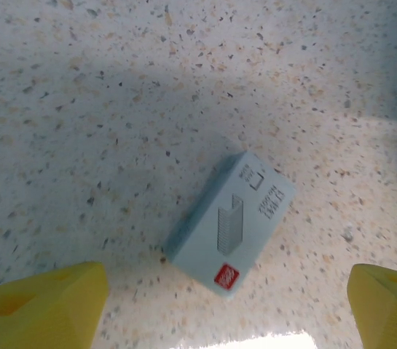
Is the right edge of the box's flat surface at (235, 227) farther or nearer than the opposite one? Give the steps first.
Normal (right, down, forward): [0.22, -0.06, -0.97]
Result: farther
